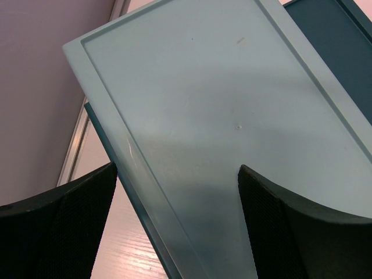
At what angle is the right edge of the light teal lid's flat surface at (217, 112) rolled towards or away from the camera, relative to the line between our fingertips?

1° away from the camera

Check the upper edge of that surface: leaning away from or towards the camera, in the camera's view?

away from the camera

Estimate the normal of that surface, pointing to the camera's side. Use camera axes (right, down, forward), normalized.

(0.01, -0.24, -0.97)

